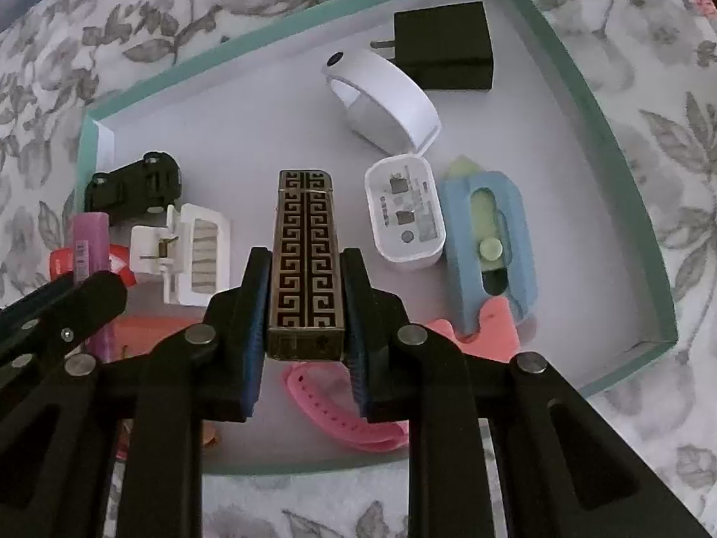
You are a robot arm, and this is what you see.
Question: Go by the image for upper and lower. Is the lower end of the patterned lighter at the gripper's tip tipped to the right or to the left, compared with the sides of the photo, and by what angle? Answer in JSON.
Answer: {"direction": "right", "degrees": 2}

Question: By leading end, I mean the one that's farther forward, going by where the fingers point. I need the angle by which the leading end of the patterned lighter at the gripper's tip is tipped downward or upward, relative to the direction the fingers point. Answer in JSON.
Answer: {"direction": "up", "degrees": 13}

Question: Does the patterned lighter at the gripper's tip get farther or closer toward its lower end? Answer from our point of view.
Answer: Closer

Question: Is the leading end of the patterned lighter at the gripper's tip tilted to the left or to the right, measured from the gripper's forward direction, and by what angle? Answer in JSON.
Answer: {"direction": "left", "degrees": 1}

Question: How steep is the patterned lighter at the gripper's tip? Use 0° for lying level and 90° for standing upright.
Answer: 37 degrees

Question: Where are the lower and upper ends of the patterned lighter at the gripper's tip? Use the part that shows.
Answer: x=309, y=362 and x=302, y=169

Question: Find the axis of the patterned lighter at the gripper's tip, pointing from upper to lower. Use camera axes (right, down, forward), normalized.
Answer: x=0.13, y=0.70, z=-0.70

